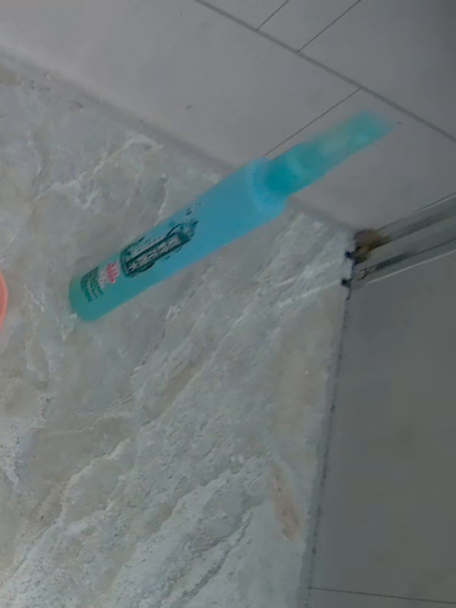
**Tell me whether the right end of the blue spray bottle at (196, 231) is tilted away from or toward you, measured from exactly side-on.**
Toward

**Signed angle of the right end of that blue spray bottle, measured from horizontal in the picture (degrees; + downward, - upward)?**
-32

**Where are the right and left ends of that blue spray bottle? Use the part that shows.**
(382, 114) and (73, 309)

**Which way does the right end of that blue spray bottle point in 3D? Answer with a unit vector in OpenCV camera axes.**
[0.77, -0.39, -0.51]

